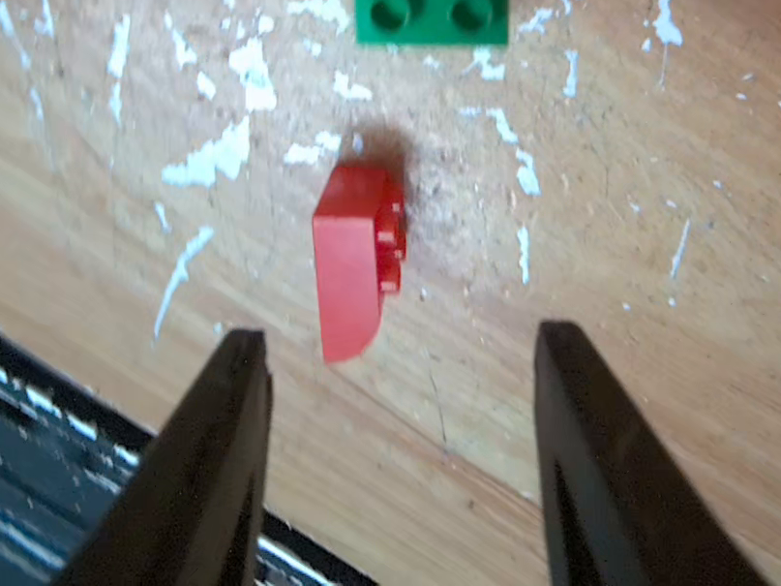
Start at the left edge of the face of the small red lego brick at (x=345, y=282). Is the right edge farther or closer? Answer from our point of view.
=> closer
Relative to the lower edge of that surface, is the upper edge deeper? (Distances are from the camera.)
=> no
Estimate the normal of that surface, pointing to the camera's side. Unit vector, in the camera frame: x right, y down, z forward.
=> x=-0.12, y=0.58, z=-0.80
